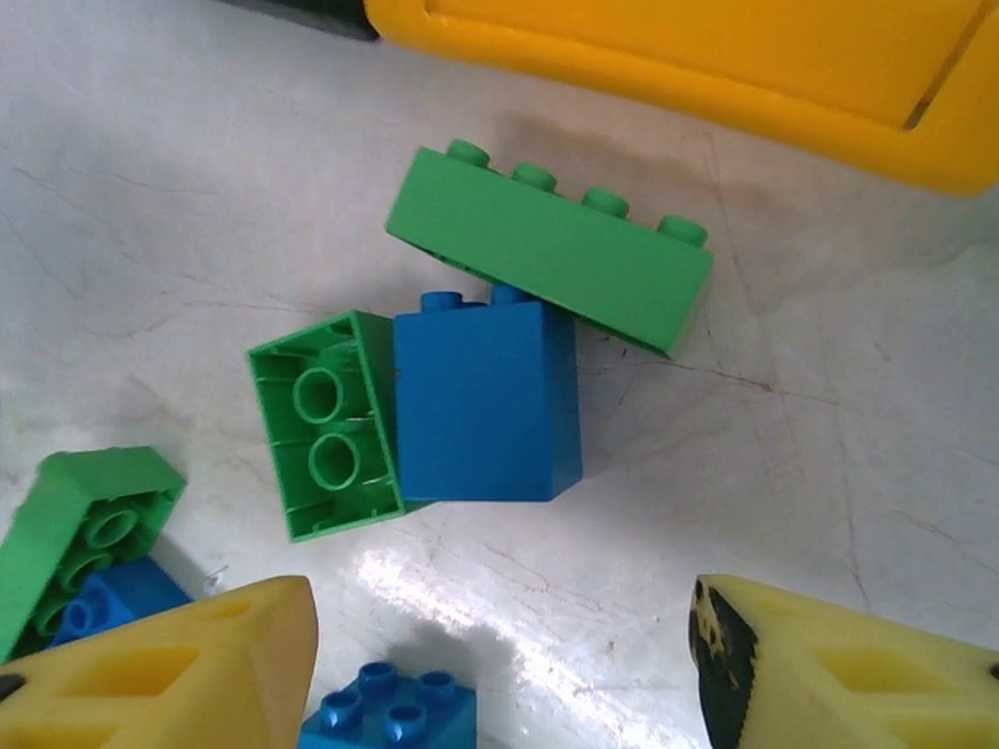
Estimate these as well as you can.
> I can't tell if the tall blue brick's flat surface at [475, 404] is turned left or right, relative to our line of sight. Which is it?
left
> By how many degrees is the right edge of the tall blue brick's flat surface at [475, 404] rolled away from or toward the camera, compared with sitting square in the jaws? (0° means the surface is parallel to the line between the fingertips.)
18 degrees toward the camera
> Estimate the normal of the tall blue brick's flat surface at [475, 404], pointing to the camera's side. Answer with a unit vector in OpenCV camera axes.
x=-0.31, y=-0.03, z=-0.95
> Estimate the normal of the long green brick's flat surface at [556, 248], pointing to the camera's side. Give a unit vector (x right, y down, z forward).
x=-0.32, y=-0.03, z=-0.95
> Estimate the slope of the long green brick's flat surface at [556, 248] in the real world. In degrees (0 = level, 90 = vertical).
0 degrees
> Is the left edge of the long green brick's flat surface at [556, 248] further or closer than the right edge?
further
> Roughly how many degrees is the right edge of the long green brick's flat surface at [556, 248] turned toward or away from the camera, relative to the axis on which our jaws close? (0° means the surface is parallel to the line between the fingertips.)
18 degrees toward the camera
